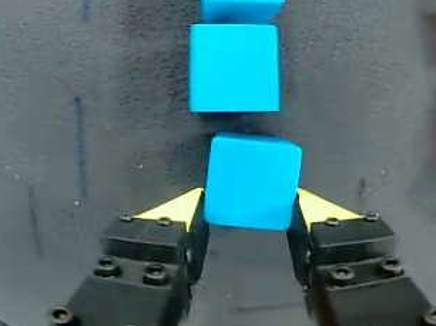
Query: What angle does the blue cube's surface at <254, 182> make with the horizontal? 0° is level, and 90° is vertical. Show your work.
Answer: Normal (right, down, forward): [-0.08, 0.19, -0.98]
Up: [0.00, 0.17, -0.99]
Result: 5°.
